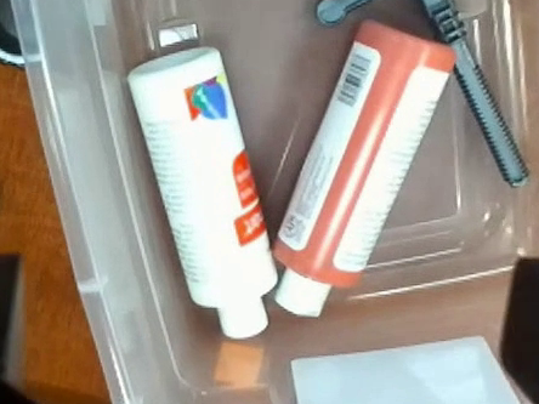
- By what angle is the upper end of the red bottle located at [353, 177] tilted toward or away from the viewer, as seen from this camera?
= Toward the viewer by 28 deg.
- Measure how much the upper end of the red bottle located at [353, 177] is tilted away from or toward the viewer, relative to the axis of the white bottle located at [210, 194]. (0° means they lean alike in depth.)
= Away from the viewer by 3 deg.
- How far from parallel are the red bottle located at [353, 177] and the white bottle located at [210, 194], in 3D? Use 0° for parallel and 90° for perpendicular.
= 26 deg.
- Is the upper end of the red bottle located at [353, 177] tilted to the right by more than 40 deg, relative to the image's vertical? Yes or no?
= No.
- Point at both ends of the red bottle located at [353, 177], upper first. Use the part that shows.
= [411, 33] and [297, 315]
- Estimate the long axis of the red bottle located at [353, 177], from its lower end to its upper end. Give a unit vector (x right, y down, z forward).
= [0.28, -0.82, -0.50]
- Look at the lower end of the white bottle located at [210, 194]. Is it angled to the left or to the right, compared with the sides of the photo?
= To the right.
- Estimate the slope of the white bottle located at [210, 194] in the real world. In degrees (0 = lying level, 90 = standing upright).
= 10 deg.
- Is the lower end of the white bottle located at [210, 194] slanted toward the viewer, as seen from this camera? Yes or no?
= No.
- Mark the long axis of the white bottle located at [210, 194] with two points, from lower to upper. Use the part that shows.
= [243, 339] and [177, 51]
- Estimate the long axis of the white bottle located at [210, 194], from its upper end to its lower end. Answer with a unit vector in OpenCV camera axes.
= [0.16, 0.85, 0.51]
